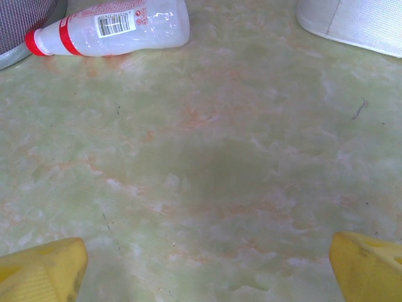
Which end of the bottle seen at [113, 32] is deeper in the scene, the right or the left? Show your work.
Ends: right [189, 25]; left [24, 39]
Axis, left to right (right, down, forward): x=0.99, y=-0.01, z=-0.15
Result: Left
